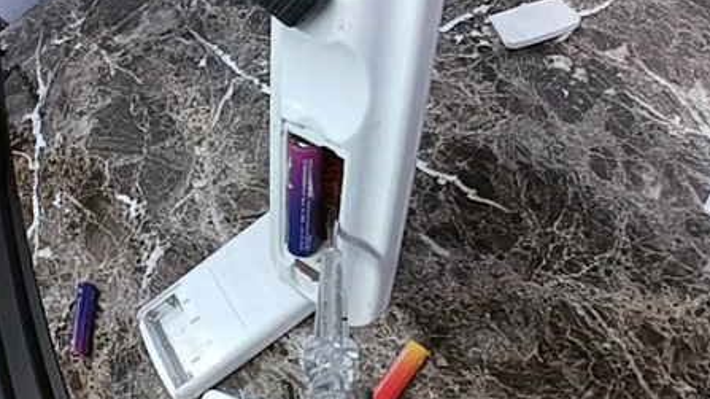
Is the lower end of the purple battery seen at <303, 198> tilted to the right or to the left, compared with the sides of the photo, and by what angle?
3 degrees left
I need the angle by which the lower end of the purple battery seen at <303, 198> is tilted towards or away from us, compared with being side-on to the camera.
30 degrees away
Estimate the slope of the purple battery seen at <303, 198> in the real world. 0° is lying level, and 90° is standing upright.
55 degrees
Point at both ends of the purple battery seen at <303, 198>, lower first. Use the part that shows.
<300, 256> and <307, 139>
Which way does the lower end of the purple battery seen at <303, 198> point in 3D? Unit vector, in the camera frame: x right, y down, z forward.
x=-0.09, y=0.87, z=0.49
